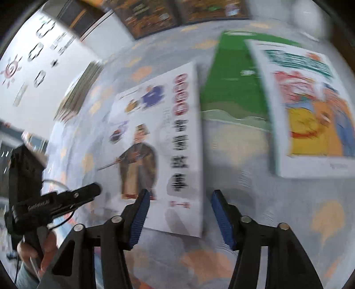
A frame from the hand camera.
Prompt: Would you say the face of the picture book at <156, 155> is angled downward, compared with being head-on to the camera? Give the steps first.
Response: Normal (right, down, forward): x=-0.40, y=-0.35, z=-0.85
Result: no

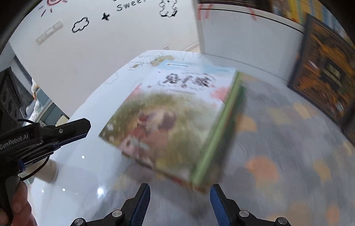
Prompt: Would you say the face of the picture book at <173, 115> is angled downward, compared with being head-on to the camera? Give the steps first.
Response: Normal (right, down, forward): x=-0.17, y=-0.67, z=-0.72
Result: no

